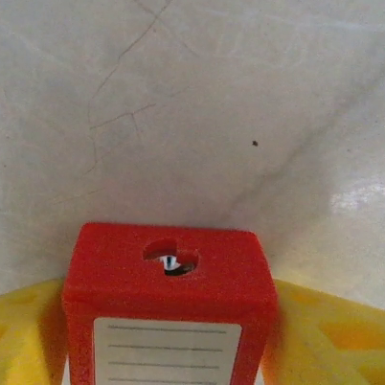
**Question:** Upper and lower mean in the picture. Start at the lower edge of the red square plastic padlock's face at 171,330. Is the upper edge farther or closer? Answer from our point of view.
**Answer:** Closer.

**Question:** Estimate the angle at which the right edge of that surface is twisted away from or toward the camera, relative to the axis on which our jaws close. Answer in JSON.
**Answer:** {"direction": "none", "degrees": 0}

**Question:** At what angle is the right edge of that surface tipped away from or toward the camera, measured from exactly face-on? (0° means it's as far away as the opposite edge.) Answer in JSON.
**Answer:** {"direction": "away", "degrees": 3}

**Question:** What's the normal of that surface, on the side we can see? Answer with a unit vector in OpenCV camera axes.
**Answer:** x=0.09, y=0.49, z=-0.87

